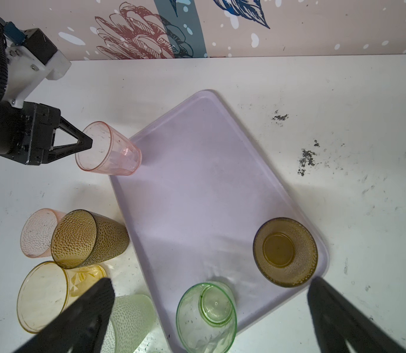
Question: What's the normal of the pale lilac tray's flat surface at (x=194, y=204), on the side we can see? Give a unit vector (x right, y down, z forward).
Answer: x=-0.25, y=-0.31, z=-0.92

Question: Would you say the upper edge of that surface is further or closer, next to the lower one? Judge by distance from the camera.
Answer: further

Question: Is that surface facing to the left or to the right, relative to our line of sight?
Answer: left

